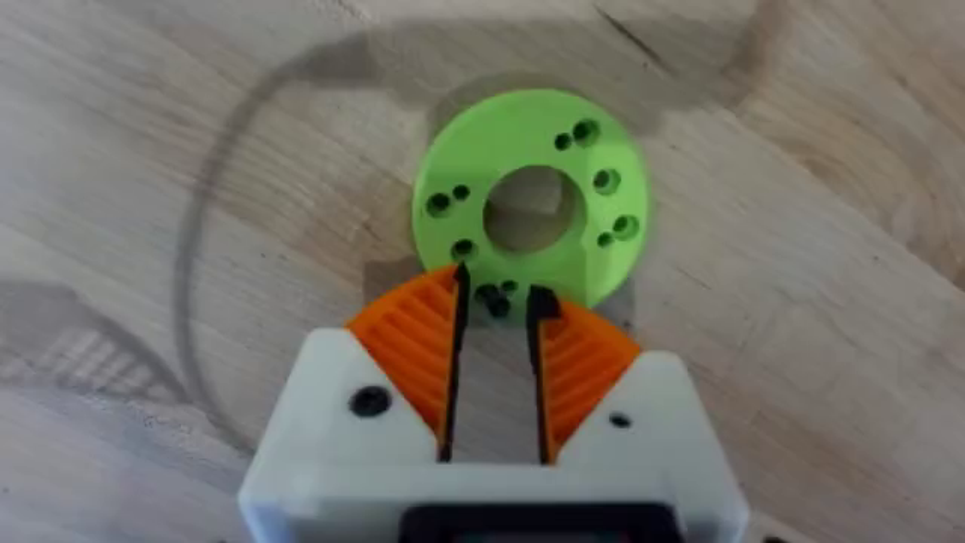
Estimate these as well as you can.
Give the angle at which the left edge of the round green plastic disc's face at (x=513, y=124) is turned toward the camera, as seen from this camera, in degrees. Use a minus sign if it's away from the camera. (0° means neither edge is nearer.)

8

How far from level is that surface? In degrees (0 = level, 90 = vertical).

2°

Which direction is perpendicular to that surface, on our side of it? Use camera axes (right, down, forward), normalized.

x=0.09, y=0.33, z=-0.94

